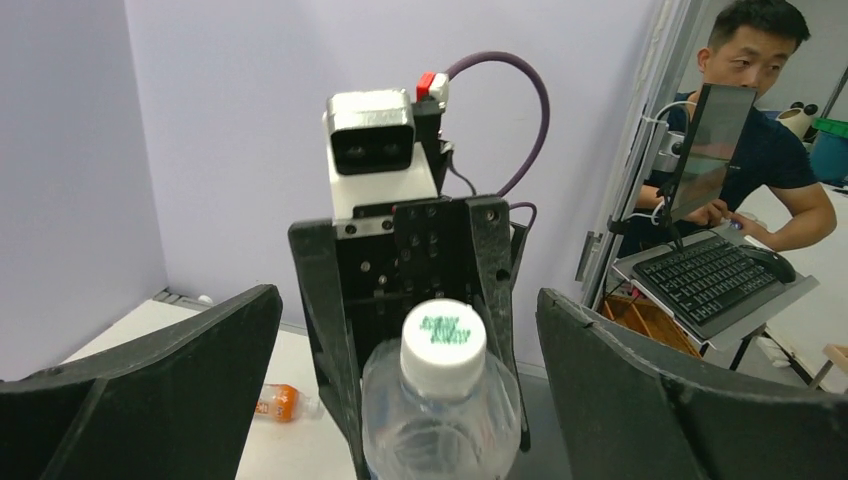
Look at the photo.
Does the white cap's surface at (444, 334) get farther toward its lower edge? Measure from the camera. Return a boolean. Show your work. Normal (right, down, forward): (-0.02, -0.81, -0.59)
Result: False
